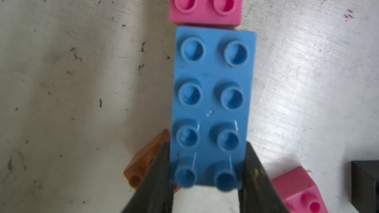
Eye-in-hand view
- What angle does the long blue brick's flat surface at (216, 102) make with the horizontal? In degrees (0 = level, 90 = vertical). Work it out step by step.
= Normal (right, down, forward): (-0.09, 0.38, -0.92)
Up: (-0.09, 0.31, -0.95)
Result: 4 deg
